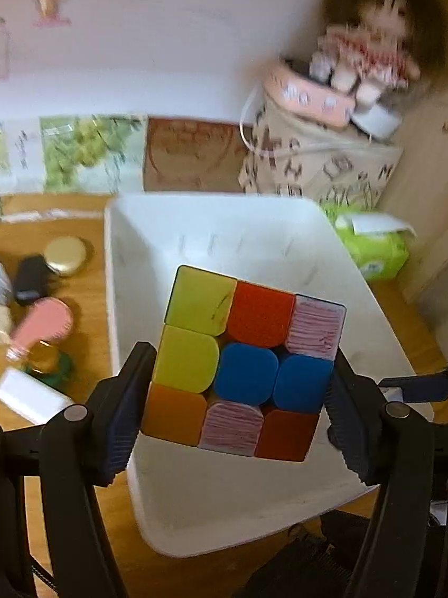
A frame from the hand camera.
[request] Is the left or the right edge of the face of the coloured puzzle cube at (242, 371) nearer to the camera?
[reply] the left edge
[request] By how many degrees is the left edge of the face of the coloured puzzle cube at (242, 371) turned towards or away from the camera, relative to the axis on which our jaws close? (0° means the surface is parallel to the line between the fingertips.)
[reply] 6 deg towards the camera
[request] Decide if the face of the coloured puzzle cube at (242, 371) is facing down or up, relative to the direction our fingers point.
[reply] up
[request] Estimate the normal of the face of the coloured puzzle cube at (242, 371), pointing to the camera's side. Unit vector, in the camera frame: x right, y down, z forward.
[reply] [0.09, -0.06, -0.99]
